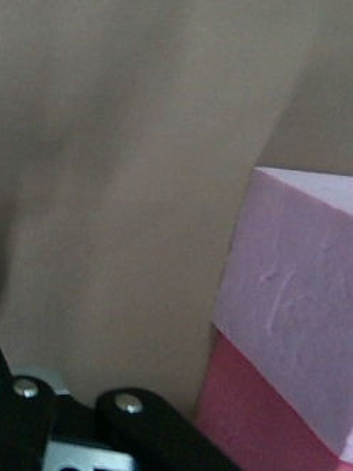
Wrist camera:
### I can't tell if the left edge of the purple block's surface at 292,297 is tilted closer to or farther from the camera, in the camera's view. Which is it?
Farther.

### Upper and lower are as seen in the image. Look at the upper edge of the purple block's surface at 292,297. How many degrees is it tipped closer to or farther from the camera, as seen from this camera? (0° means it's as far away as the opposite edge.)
2° farther.

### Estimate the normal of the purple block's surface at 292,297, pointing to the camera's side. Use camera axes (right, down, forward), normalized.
x=-0.89, y=-0.06, z=-0.46

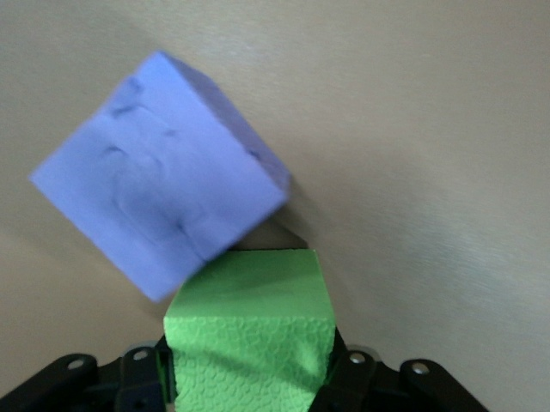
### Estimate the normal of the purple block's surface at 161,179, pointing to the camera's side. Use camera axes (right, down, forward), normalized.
x=-0.03, y=0.22, z=-0.97

